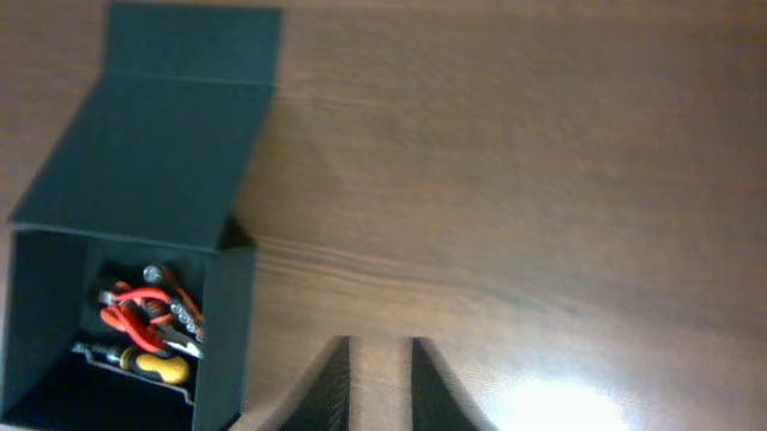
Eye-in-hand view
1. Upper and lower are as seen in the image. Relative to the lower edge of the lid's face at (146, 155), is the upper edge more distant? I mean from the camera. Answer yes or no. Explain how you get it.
Normal (right, down, forward): (-0.06, -0.44, -0.89)
Result: Yes.
